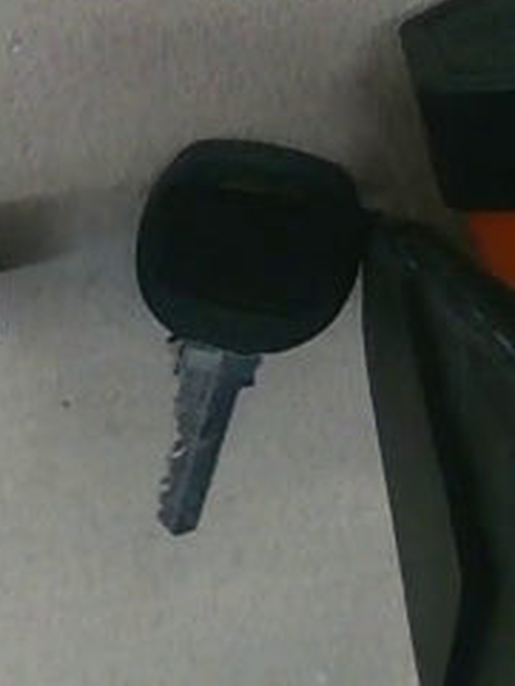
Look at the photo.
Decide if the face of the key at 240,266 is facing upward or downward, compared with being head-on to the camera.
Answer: down
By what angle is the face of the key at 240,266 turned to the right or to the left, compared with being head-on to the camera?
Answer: left by 1 degree
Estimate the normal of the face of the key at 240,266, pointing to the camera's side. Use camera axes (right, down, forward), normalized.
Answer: [-0.01, 0.51, -0.86]
